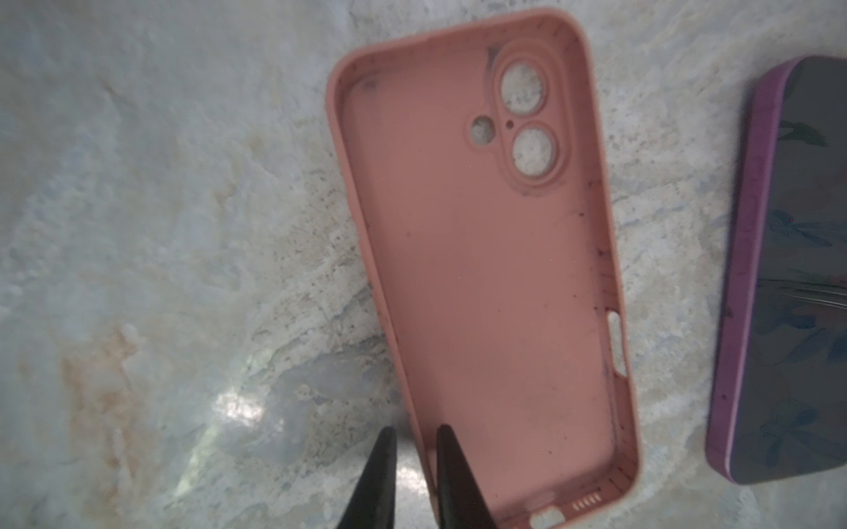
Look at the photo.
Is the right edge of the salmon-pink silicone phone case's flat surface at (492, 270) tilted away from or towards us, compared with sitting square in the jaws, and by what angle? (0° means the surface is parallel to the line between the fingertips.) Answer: 8 deg away
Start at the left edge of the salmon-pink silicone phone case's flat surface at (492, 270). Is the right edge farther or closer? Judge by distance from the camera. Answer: farther
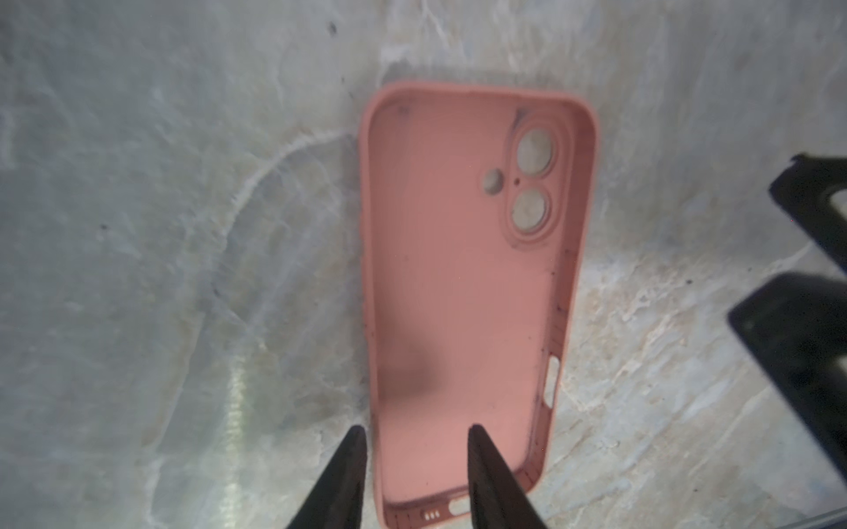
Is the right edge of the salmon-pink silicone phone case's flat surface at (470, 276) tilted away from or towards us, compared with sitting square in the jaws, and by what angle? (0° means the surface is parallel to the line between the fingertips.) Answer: 15 deg away
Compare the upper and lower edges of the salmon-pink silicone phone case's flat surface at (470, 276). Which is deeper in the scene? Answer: lower
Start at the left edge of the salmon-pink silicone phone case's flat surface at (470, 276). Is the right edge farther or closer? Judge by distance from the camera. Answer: farther
